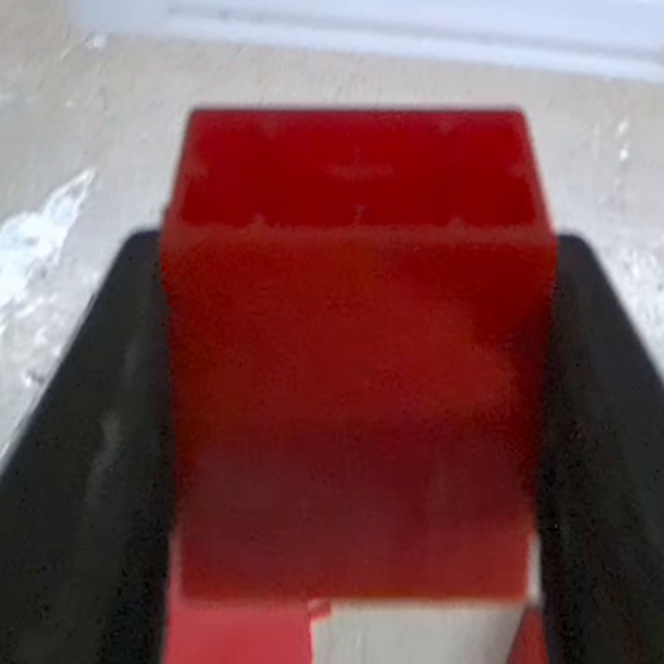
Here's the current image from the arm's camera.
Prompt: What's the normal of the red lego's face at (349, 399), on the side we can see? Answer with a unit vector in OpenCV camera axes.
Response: (-0.03, 0.64, -0.77)

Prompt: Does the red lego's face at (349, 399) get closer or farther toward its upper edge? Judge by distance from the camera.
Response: closer

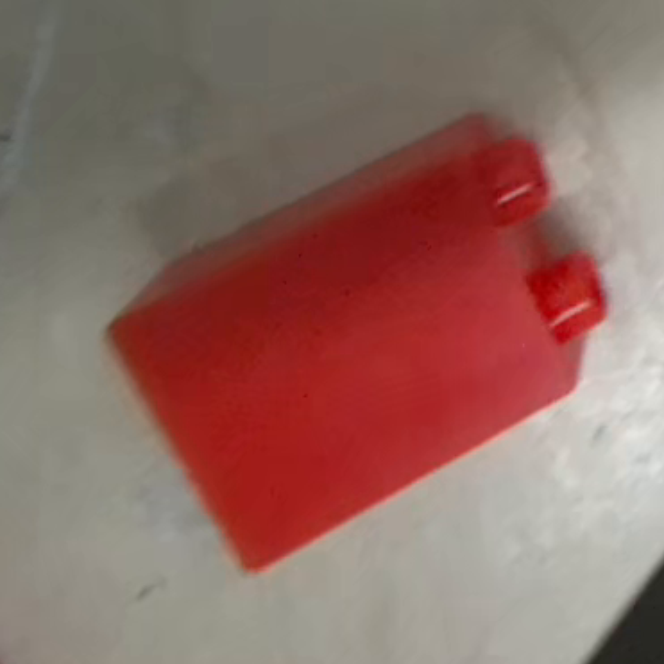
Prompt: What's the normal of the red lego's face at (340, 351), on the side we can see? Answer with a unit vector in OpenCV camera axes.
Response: (-0.23, 0.40, -0.89)

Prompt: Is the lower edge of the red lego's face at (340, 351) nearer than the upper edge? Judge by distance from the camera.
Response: no

